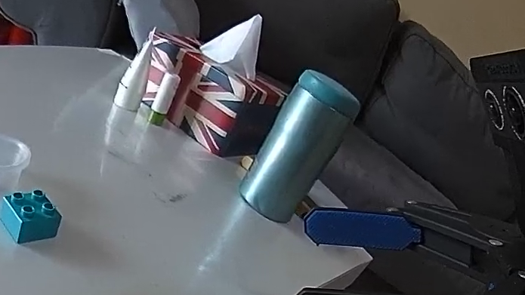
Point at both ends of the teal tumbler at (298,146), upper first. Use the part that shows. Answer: (335,80) and (258,212)
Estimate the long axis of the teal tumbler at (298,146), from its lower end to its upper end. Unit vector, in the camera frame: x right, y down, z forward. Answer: (0.47, -0.83, -0.30)
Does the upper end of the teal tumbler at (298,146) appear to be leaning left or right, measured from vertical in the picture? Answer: Right
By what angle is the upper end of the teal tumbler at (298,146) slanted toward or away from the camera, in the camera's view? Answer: 15 degrees toward
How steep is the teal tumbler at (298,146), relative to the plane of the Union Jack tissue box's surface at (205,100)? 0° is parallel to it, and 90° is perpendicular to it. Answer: 0 degrees
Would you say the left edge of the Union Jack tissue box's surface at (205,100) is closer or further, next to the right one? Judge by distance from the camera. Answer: Further
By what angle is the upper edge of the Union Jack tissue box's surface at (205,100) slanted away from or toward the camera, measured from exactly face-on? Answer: 0 degrees
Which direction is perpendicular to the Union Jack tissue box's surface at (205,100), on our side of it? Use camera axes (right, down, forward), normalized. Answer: (-0.47, 0.05, -0.88)
